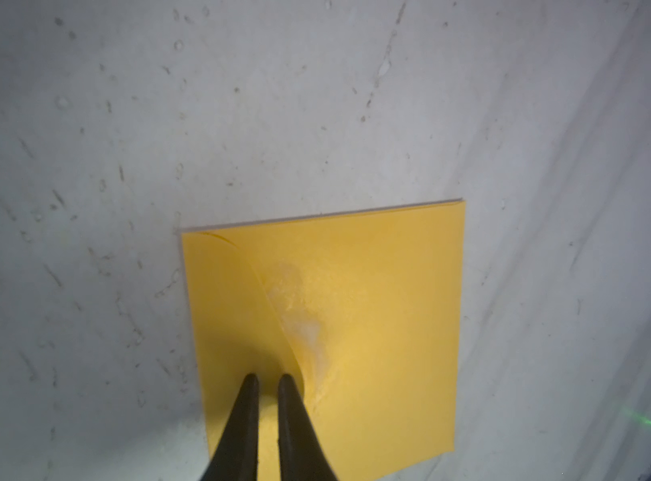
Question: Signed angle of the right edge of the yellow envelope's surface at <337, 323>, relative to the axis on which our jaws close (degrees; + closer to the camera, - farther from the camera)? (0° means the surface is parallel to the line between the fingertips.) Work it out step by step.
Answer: Normal (right, down, forward): (0.44, 0.17, -0.88)
Line between the fingertips: (0.98, -0.01, 0.19)
Result: -15

